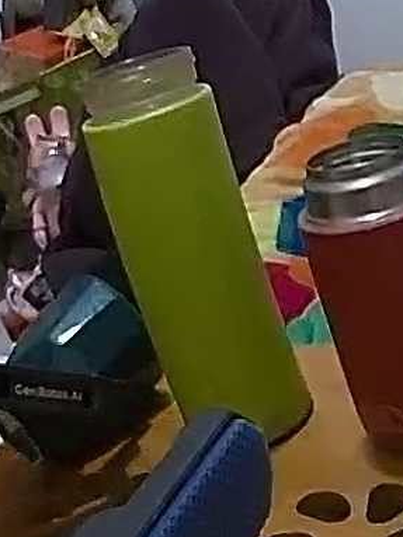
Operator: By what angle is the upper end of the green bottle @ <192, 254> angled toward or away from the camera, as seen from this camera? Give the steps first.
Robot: Ends: upper <129, 58>; lower <271, 443>
Axis, lower to upper (right, down, forward): x=-0.34, y=-0.89, z=-0.32
Result: 18° toward the camera.
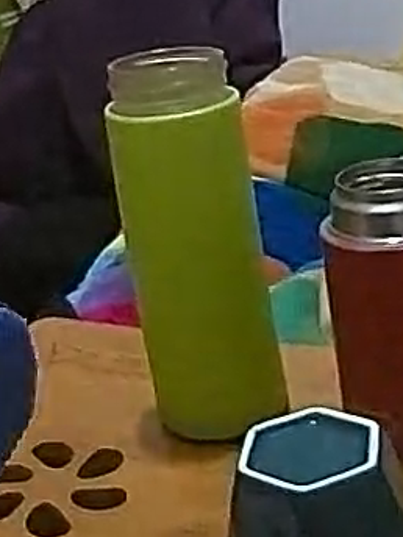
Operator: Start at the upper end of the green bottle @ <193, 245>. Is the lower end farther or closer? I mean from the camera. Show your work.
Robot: Ends: lower <230, 439>; upper <163, 49>
Axis, upper to lower (right, down, forward): x=0.15, y=0.91, z=0.38
Result: Farther.
